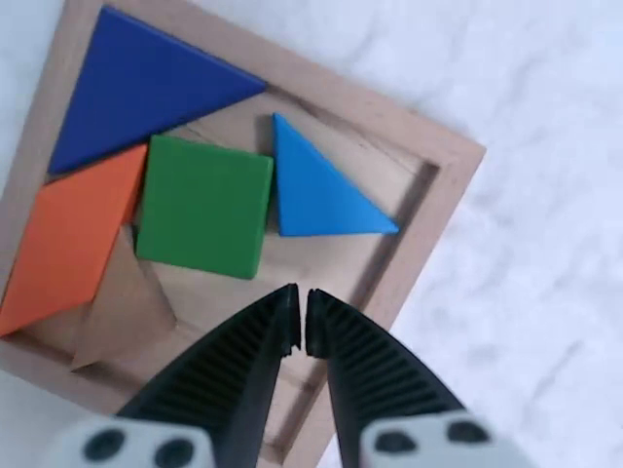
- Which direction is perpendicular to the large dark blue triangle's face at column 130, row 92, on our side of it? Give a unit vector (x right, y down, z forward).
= (-0.16, 0.19, -0.97)
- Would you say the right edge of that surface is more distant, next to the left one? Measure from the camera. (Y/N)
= N
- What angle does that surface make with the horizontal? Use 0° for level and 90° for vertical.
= 8°
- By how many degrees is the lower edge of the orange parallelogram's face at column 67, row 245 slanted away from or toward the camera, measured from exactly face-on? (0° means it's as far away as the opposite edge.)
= away by 15°
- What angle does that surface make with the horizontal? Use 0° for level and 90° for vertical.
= 3°
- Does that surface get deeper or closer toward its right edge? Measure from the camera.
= closer
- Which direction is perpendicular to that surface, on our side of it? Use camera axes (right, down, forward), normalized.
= (-0.08, 0.19, -0.98)
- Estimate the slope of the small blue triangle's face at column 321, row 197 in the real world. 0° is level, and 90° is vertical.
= 5°
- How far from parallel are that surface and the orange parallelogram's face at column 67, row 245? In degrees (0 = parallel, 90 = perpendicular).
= 7°
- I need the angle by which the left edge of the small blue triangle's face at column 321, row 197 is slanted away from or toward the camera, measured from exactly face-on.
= 0°
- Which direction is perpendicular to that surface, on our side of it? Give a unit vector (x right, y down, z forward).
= (-0.02, 0.10, -0.99)
